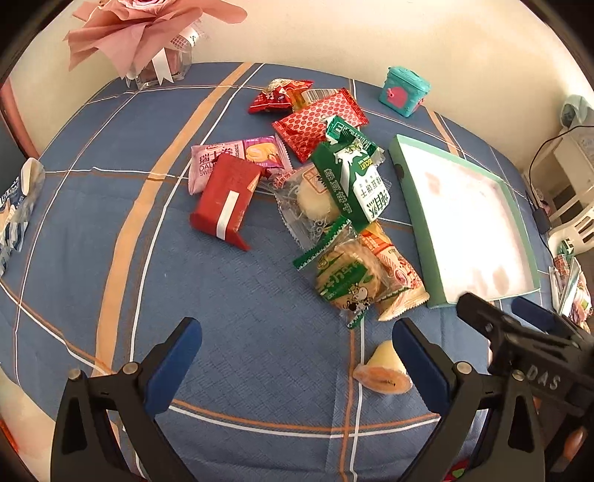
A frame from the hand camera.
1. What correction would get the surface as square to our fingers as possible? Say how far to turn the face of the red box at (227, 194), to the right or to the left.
turn it left by 11 degrees
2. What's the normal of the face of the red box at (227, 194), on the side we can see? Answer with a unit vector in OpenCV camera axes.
(0.21, -0.05, -0.98)
